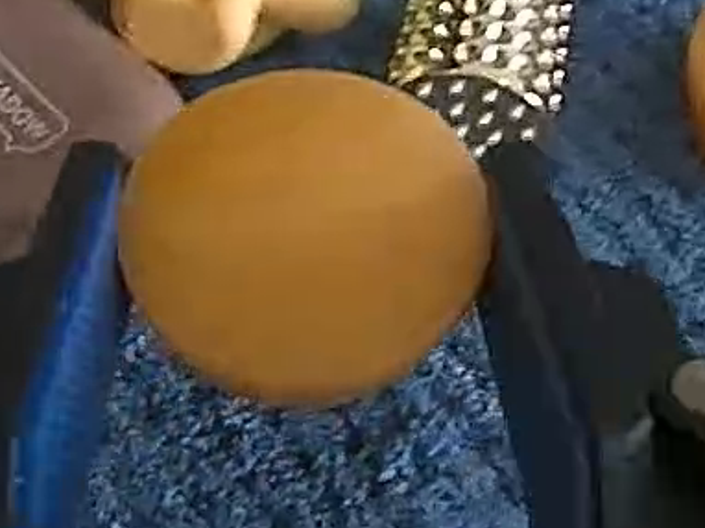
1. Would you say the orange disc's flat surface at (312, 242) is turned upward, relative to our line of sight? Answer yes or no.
yes
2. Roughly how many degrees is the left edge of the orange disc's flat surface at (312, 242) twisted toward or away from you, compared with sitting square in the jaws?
away by 4 deg
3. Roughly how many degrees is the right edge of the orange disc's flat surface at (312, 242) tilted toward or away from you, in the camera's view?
toward by 3 deg
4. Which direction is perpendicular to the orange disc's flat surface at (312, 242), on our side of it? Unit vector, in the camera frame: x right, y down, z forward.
[-0.02, -0.33, -0.94]
